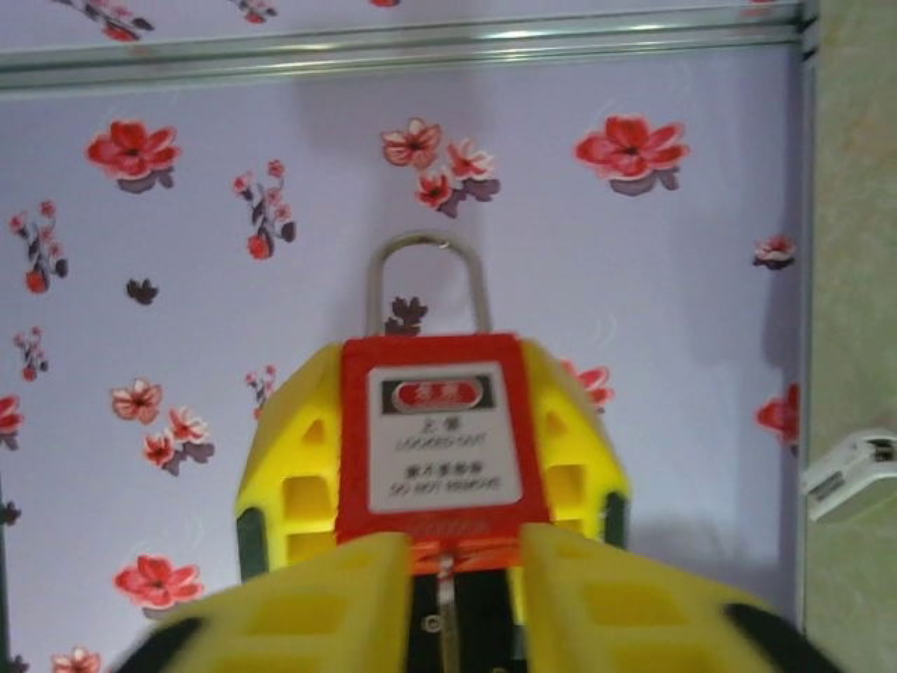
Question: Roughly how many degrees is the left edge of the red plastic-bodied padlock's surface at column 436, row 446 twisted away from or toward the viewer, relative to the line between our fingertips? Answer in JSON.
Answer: {"direction": "toward", "degrees": 4}

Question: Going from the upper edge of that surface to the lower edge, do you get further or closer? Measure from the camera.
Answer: closer

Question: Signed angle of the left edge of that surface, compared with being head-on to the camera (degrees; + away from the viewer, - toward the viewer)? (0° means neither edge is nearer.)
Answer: -1

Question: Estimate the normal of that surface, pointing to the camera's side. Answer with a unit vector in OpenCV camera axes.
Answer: [0.03, -0.59, -0.80]

